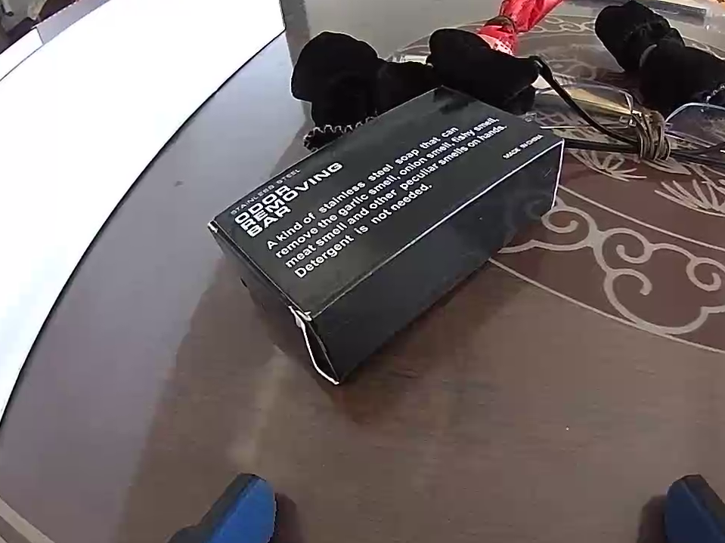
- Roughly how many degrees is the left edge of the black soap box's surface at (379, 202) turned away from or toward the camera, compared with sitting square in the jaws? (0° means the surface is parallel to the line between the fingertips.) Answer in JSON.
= {"direction": "away", "degrees": 1}
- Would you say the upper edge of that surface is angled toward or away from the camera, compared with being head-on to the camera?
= away
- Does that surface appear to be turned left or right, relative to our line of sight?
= left
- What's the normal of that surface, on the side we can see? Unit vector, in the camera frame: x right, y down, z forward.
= [-0.18, -0.65, -0.74]
